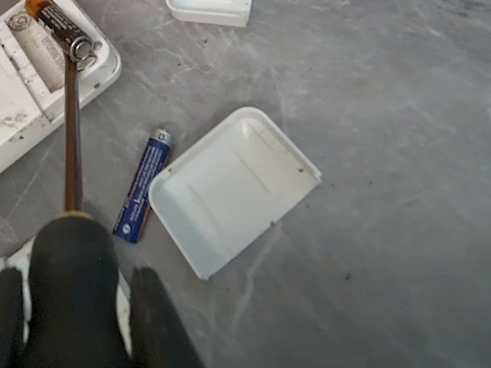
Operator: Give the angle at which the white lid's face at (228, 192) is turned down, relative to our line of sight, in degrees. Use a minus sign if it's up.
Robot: -5
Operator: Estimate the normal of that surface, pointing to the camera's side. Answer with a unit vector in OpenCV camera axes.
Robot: (0.01, -0.10, -0.99)
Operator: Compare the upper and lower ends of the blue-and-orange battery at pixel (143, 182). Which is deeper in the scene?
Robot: the upper end
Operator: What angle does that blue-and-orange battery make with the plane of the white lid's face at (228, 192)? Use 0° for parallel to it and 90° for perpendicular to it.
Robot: 7 deg
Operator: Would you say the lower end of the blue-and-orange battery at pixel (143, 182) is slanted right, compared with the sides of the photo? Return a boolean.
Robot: false
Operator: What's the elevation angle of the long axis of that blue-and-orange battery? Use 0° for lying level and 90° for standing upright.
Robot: 2 deg
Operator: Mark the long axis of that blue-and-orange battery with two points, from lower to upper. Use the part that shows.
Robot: (122, 239) and (163, 129)
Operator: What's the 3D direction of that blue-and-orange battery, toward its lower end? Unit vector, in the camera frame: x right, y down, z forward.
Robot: (-0.33, 0.92, -0.21)
